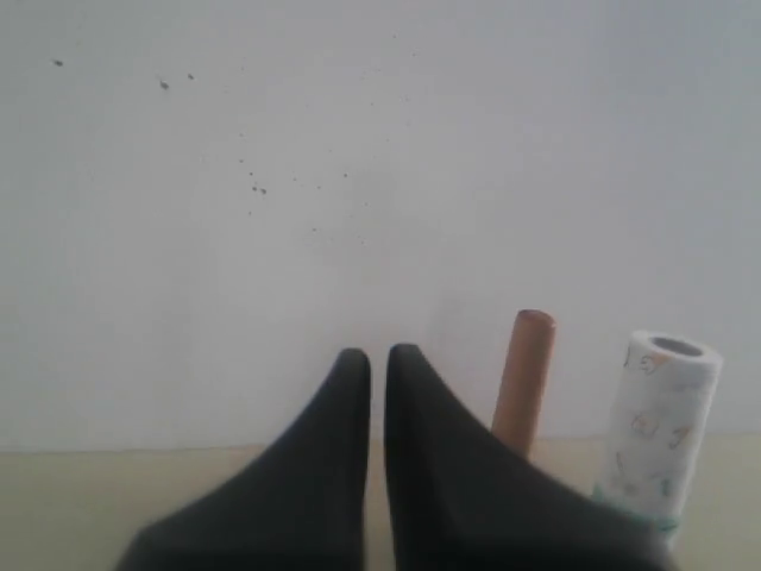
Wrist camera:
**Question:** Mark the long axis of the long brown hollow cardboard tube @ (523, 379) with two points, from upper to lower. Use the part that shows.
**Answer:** (538, 310) and (508, 451)

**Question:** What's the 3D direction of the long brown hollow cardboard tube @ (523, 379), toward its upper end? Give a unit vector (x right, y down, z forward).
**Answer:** (0.20, -0.98, -0.08)

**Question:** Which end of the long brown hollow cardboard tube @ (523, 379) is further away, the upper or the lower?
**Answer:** the lower end

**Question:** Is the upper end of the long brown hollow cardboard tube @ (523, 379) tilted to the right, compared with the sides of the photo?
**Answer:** yep

